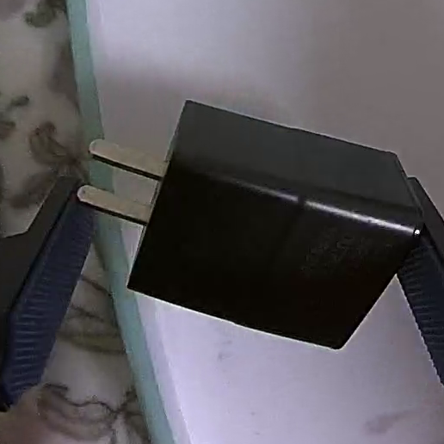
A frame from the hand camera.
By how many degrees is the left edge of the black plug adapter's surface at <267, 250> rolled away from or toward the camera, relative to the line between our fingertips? 6° away from the camera.
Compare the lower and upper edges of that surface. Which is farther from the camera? The lower edge.
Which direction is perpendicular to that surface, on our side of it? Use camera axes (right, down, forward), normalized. x=-0.12, y=0.51, z=-0.85
